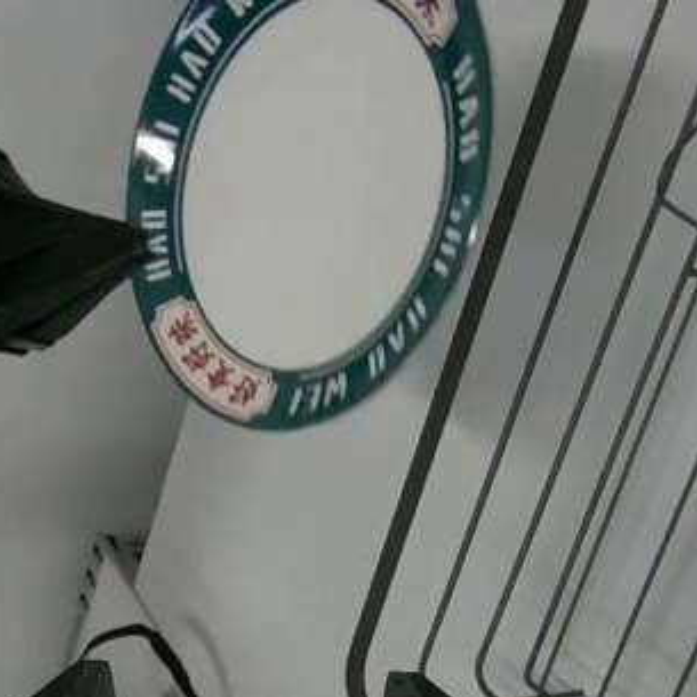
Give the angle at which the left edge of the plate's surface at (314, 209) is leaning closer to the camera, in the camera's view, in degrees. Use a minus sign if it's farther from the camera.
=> -38
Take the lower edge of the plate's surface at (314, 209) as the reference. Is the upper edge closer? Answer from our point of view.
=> no
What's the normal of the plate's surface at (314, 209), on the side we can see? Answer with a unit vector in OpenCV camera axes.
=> [-0.56, -0.10, -0.82]
